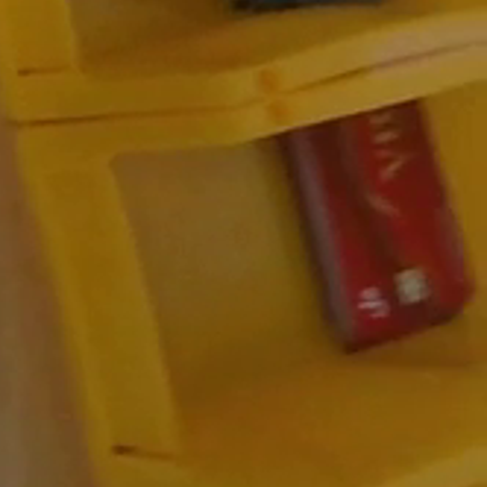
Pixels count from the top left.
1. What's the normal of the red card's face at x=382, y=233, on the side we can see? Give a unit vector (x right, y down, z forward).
[0.63, 0.19, -0.75]
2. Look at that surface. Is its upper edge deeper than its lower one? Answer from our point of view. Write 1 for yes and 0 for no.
0
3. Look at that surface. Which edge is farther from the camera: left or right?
The right edge.
